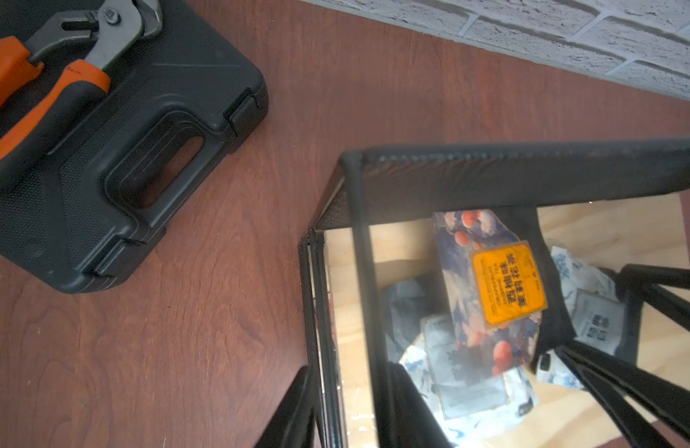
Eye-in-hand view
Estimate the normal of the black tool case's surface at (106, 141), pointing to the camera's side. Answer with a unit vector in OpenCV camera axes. [0.22, -0.05, -0.97]
